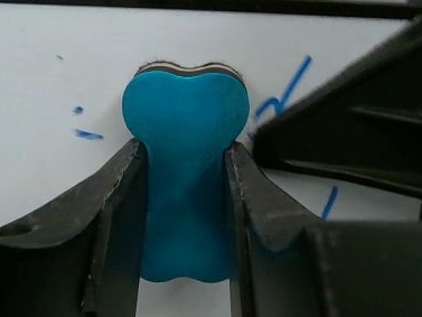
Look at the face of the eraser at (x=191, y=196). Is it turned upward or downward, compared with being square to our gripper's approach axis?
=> Up
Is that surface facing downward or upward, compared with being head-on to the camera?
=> Down
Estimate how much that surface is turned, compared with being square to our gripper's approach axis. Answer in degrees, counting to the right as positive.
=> 0
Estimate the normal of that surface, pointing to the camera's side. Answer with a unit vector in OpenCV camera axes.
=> x=0.01, y=0.36, z=-0.93
